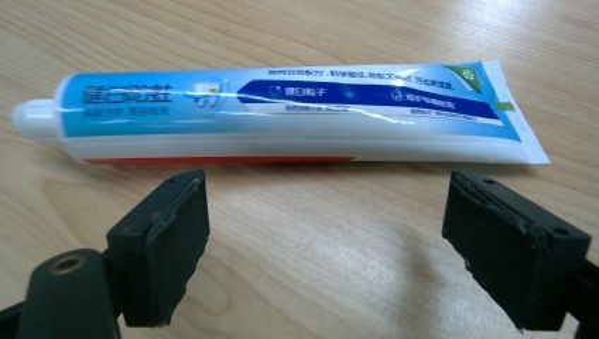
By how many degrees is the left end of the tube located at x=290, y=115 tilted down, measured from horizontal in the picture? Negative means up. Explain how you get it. Ends: left x=12, y=124; right x=556, y=107
Result: 2
